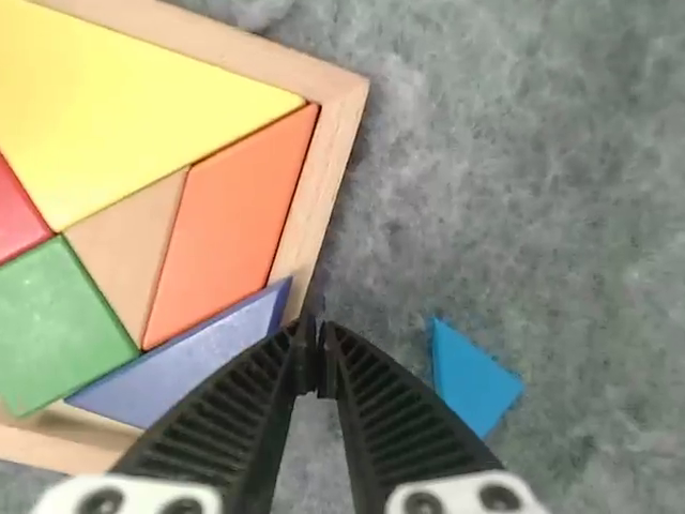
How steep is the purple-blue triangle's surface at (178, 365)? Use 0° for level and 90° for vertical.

4 degrees

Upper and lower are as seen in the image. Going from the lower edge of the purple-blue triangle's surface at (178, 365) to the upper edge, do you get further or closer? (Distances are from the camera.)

closer

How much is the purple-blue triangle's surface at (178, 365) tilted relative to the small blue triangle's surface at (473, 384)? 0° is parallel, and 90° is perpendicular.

5 degrees

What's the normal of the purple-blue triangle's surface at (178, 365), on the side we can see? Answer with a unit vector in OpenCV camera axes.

[0.09, 0.24, -0.97]

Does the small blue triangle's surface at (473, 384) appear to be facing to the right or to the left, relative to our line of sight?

to the right

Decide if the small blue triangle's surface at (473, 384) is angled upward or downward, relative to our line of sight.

downward

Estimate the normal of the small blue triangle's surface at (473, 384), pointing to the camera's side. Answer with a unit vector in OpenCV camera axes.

[0.11, 0.15, -0.98]

